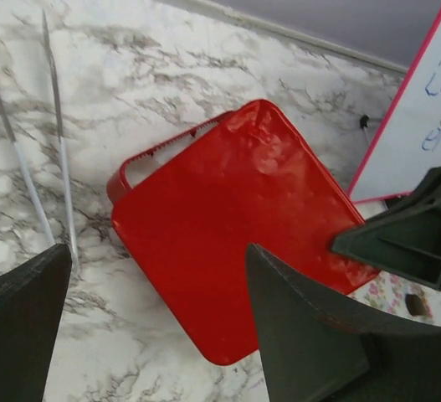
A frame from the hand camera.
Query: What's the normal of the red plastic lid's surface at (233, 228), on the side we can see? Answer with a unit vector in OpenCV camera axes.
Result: (-0.02, 0.00, -1.00)
